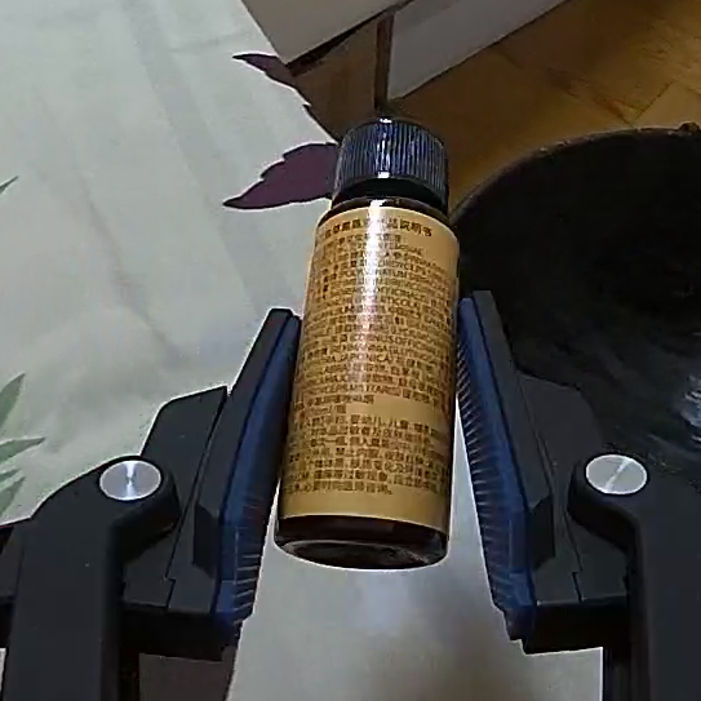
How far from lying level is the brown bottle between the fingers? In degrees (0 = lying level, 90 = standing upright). 9 deg
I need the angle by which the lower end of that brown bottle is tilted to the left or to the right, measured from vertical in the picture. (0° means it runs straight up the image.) 5 deg left
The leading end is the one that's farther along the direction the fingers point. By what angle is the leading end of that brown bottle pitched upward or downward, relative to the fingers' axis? 35 deg up
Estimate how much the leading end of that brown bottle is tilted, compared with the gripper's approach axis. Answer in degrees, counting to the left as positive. -6
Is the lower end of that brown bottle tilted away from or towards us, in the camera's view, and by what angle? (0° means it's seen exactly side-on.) 27 deg towards
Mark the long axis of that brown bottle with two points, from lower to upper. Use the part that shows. (357, 568) and (397, 117)
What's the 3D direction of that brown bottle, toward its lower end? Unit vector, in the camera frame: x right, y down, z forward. [-0.10, 0.91, -0.40]
